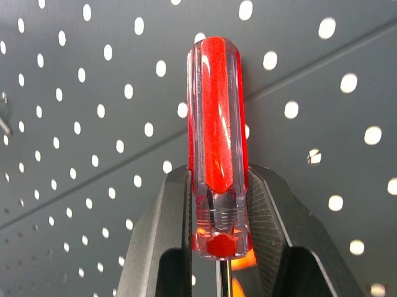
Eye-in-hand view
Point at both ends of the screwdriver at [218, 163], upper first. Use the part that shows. [211, 36] and [225, 296]
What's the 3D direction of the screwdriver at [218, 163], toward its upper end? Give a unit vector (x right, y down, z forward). [-0.05, -0.99, 0.11]
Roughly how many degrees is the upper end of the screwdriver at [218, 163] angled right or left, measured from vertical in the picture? 3° left
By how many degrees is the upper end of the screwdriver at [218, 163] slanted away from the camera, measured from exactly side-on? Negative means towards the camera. 4
